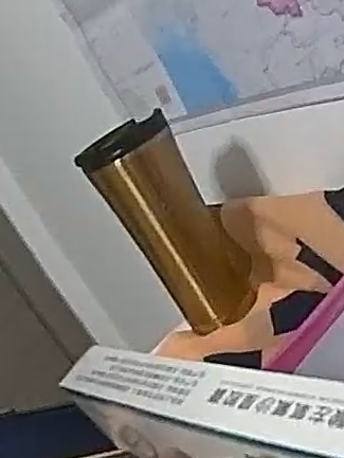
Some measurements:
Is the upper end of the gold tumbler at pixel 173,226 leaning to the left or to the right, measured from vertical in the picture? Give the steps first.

Ends: upper 117,126; lower 230,325
Result: To the left.

